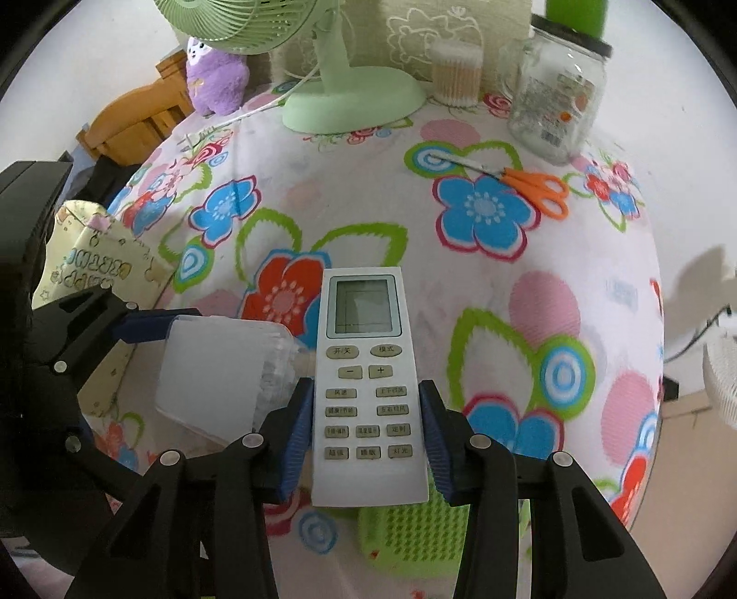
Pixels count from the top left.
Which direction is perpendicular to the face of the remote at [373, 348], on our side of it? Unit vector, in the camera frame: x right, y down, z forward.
x=-0.04, y=-0.63, z=-0.78
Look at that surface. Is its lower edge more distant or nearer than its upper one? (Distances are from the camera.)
nearer
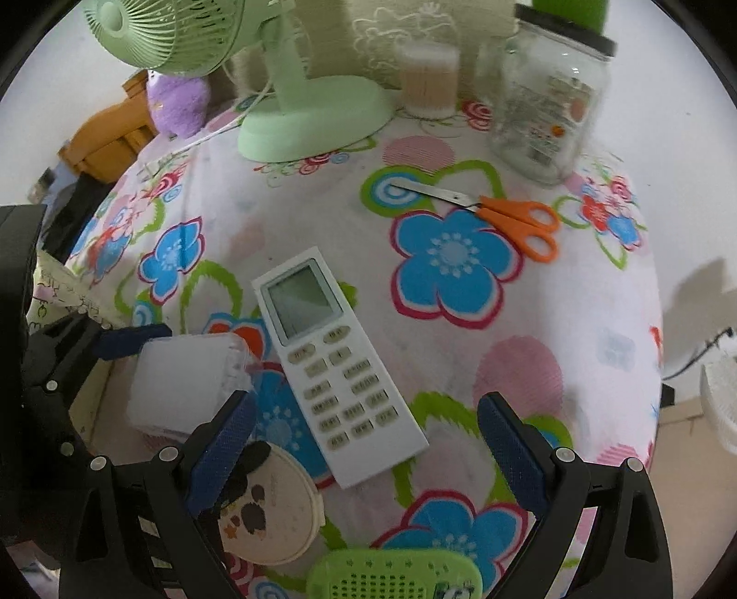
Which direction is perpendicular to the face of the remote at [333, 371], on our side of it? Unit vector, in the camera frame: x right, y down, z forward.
x=-0.14, y=-0.42, z=-0.89
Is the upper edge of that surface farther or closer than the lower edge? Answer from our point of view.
farther
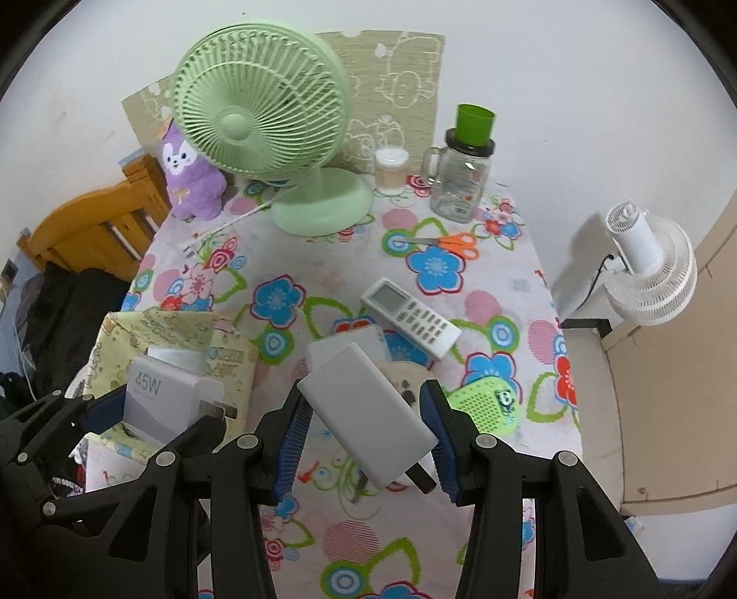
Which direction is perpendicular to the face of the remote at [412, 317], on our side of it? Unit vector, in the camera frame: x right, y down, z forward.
x=-0.03, y=-0.53, z=-0.85
